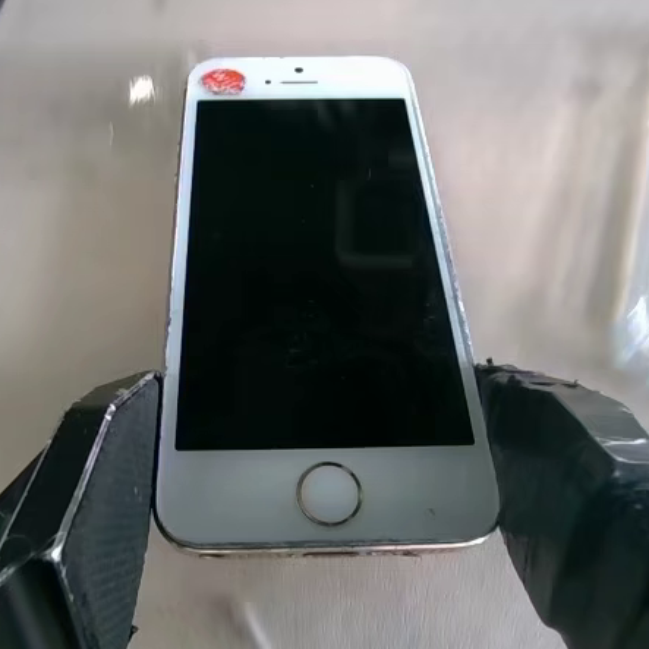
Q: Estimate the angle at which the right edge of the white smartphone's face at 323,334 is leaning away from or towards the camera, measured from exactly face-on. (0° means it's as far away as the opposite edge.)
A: Away from the camera by 5 degrees.
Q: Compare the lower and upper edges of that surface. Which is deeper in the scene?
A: The upper edge.
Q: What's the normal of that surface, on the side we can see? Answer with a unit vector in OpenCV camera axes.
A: [0.07, -0.53, -0.84]
